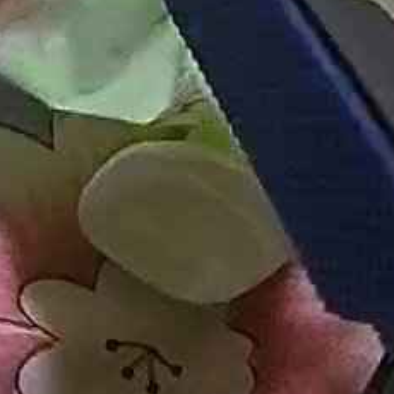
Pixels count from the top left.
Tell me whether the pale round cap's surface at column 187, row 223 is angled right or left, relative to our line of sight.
Left
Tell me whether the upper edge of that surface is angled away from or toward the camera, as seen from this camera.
Toward
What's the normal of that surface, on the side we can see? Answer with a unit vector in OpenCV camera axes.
[-0.31, 0.68, -0.66]
